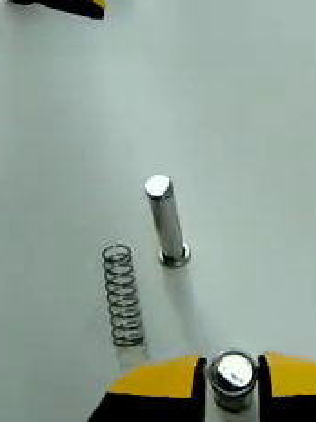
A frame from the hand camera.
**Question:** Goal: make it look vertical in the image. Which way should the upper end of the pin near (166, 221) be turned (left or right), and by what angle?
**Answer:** turn it 13 deg right

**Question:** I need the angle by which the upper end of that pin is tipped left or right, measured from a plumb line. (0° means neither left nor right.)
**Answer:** 0 deg

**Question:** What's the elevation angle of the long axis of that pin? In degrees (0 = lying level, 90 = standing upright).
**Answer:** 90 deg

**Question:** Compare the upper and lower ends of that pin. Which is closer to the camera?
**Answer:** the upper end

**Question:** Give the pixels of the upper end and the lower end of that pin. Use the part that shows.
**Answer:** (156, 175) and (177, 267)

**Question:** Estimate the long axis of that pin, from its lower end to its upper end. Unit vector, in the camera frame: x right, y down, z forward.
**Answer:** [-0.14, -0.59, -0.80]

